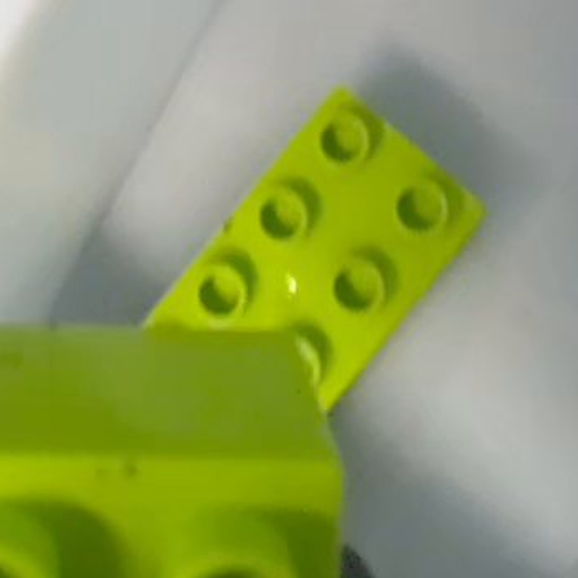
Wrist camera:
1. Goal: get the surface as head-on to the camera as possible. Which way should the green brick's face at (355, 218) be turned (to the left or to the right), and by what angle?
Turn it 4° left.
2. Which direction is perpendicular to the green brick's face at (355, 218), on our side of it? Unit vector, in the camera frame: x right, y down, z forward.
x=0.01, y=0.02, z=-1.00
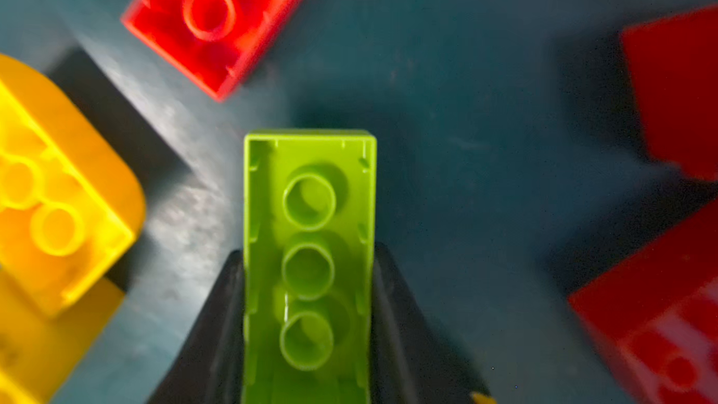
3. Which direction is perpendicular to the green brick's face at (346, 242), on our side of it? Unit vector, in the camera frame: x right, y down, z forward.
x=0.09, y=0.26, z=-0.96
